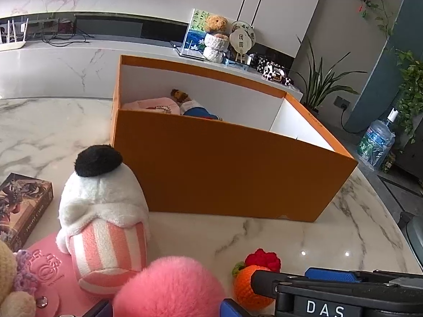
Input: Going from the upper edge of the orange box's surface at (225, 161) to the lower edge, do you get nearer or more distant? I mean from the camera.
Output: More distant.
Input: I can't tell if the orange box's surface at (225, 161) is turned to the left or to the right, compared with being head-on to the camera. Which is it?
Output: To the right.
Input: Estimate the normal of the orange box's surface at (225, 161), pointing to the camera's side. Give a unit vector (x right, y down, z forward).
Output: (0.25, 0.57, -0.78)
